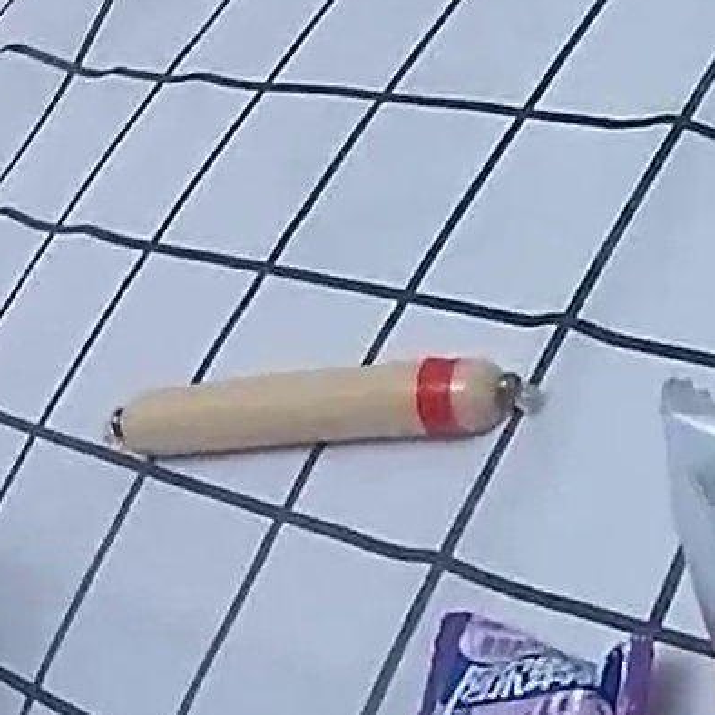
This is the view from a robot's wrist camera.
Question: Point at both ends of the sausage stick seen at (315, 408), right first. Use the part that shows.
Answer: (523, 392) and (109, 428)

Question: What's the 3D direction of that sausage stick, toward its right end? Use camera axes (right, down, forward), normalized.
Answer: x=0.86, y=-0.07, z=-0.51

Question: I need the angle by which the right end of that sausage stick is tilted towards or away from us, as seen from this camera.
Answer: towards by 34 deg

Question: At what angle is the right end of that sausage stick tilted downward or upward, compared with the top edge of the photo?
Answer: up by 5 deg

